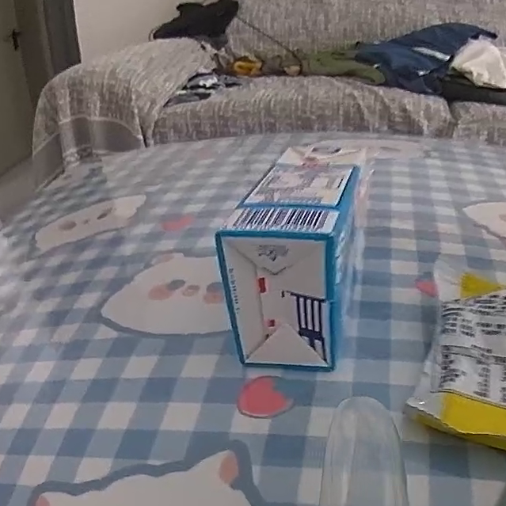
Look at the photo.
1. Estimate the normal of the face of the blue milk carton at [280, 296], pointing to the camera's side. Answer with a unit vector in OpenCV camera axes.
x=-0.26, y=0.48, z=-0.84
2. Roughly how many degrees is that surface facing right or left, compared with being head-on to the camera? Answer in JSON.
{"direction": "left", "degrees": 15}
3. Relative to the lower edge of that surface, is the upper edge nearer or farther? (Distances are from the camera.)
Nearer.
